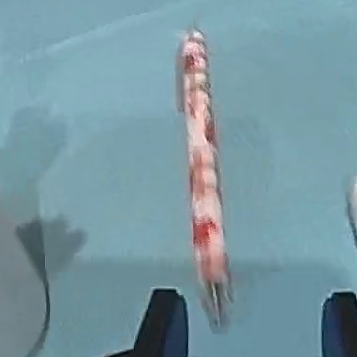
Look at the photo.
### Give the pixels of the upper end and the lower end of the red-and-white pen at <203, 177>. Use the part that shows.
<190, 30> and <219, 324>

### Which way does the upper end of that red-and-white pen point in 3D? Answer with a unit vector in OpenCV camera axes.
(-0.05, -0.77, 0.63)

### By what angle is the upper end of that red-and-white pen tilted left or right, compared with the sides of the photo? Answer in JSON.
{"direction": "left", "degrees": 6}

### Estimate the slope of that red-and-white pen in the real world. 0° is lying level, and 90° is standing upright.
1 deg

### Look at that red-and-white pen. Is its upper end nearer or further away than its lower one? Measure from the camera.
further away

